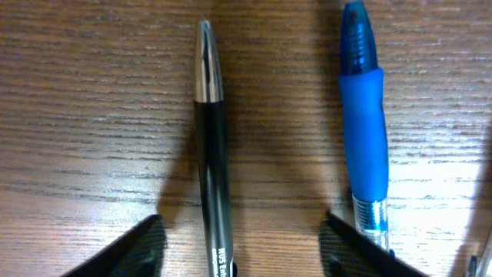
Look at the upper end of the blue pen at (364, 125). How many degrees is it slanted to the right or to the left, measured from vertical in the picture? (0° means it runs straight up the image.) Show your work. Ends: upper (353, 1); lower (374, 248)
Result: 5 degrees left
